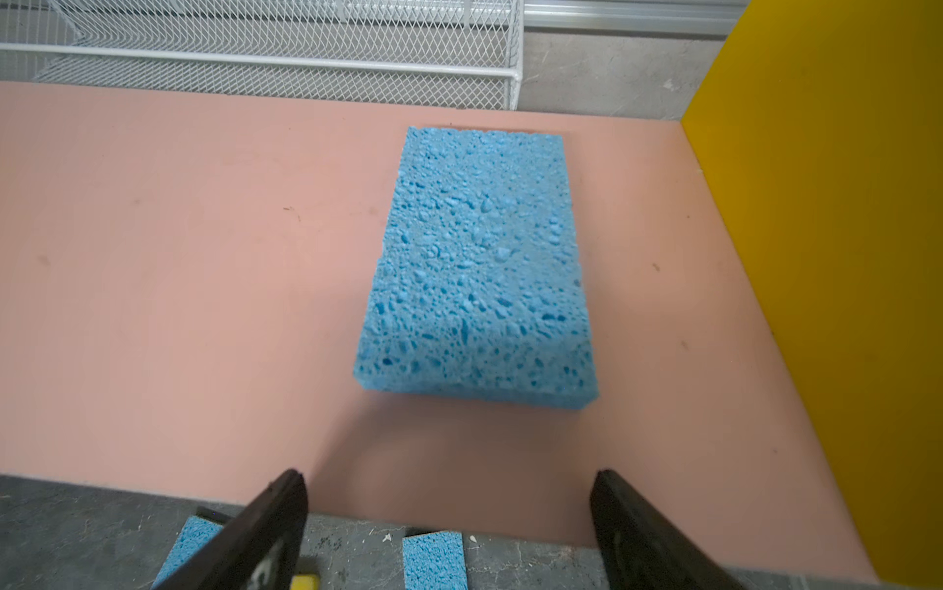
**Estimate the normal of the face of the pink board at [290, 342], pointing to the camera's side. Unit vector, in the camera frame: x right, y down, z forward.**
[0.05, -0.53, -0.84]

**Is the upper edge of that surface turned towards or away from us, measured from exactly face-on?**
Away from us

